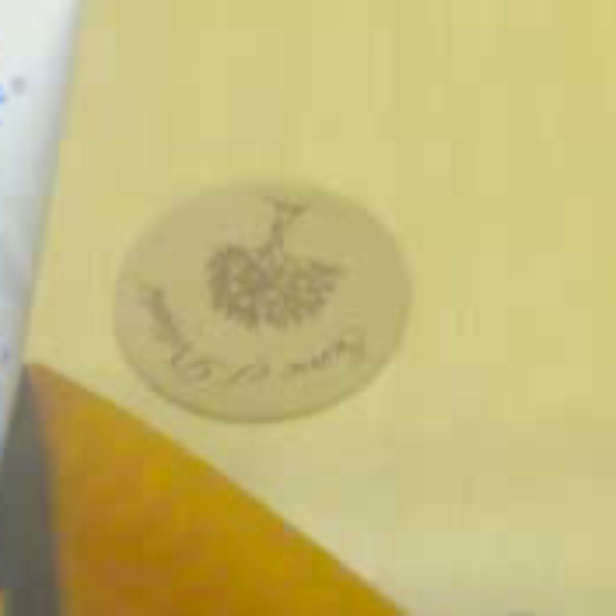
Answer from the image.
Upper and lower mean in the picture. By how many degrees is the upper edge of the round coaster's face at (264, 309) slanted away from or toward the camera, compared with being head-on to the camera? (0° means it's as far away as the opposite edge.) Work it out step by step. Normal (right, down, forward): [0.07, -0.35, -0.93]
Result: 21° away from the camera
